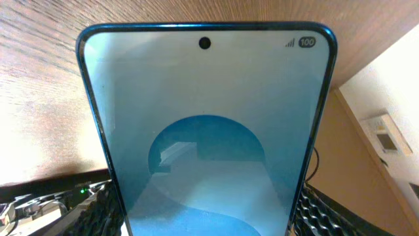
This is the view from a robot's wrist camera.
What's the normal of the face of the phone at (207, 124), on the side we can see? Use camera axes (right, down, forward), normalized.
[-0.02, 0.45, -0.89]
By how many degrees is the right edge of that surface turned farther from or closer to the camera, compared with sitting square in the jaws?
1° closer.
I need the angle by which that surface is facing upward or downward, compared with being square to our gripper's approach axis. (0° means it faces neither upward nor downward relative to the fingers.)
1° down.
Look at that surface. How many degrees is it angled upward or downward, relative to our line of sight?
28° down.
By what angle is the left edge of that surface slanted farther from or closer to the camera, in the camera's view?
2° farther.
